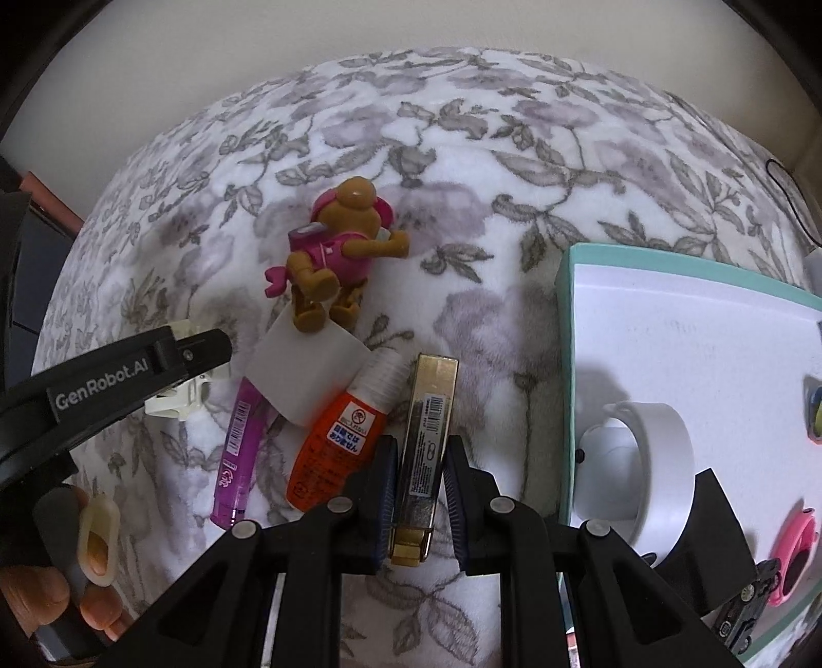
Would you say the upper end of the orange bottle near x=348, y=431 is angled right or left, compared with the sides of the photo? right
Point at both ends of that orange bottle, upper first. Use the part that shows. x=399, y=353 and x=298, y=509
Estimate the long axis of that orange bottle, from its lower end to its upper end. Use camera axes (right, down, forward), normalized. [0.54, -0.80, 0.26]
